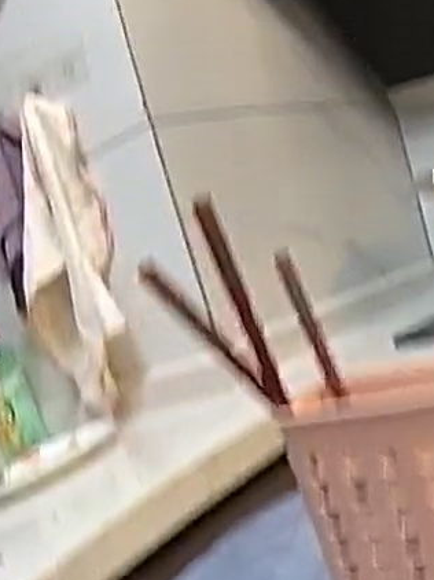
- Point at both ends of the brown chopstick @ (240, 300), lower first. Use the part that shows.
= (282, 405) and (200, 196)
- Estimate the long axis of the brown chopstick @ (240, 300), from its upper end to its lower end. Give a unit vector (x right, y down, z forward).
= (0.38, 0.92, 0.05)
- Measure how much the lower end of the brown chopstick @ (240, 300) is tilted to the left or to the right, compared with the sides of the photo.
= right by 22°
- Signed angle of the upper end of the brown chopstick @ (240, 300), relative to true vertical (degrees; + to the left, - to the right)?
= 4
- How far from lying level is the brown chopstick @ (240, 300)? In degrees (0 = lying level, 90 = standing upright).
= 86°
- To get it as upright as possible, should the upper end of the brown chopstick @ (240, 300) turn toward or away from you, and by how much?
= 0°
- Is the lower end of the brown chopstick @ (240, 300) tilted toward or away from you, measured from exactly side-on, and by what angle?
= away by 4°
